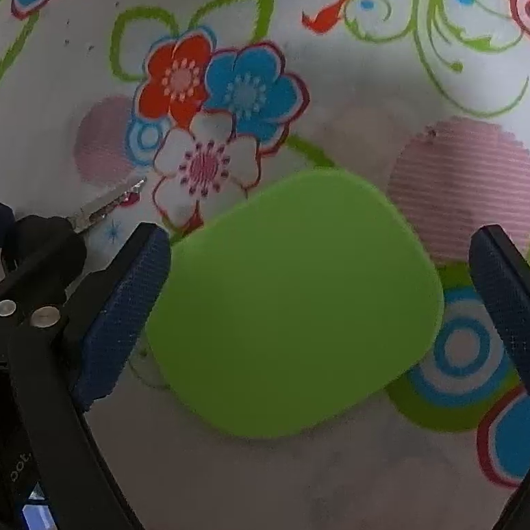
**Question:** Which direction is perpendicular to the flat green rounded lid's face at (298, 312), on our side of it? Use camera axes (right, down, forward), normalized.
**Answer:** x=-0.18, y=-0.06, z=-0.98

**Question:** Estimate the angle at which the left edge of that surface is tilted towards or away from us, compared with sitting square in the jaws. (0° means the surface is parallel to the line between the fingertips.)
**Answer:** Away by 4°.

